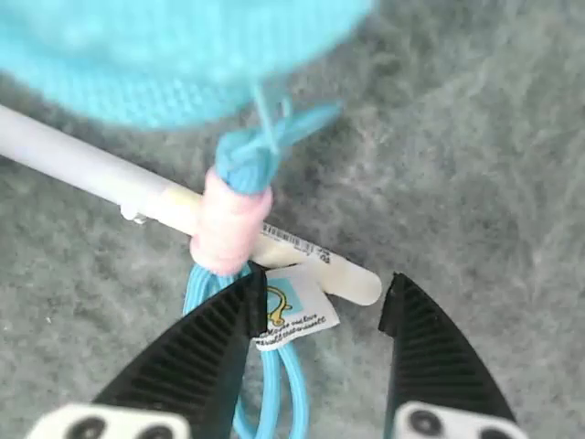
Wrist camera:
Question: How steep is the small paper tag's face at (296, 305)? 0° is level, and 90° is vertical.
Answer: 37 degrees.

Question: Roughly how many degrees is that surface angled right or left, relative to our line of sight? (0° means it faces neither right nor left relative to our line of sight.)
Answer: Right by 8 degrees.

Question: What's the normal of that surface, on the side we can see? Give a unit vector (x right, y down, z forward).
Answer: [0.13, -0.25, -0.96]

